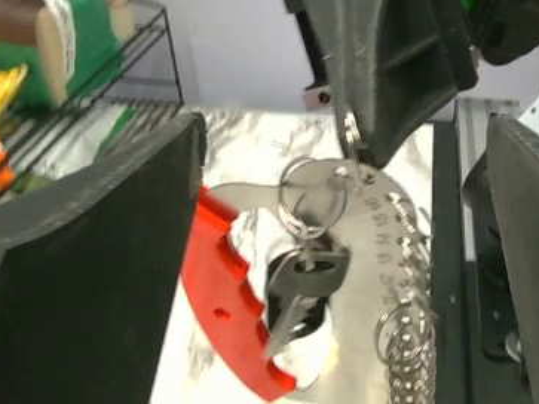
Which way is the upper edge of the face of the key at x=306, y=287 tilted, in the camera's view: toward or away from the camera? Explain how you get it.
Normal (right, down, forward): (0.14, 0.23, -0.96)
Result: Toward the camera
